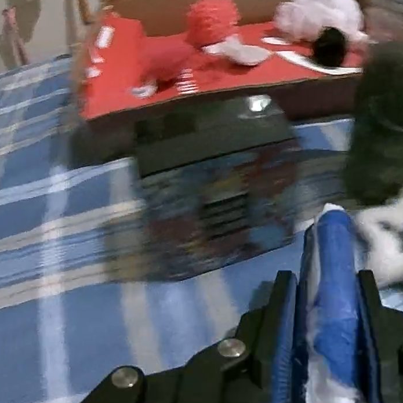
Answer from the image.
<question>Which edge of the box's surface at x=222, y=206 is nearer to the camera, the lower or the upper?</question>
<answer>upper</answer>
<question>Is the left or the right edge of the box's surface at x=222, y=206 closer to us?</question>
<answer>left</answer>
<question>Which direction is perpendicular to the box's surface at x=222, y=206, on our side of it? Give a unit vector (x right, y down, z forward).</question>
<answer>[0.26, 0.63, -0.73]</answer>
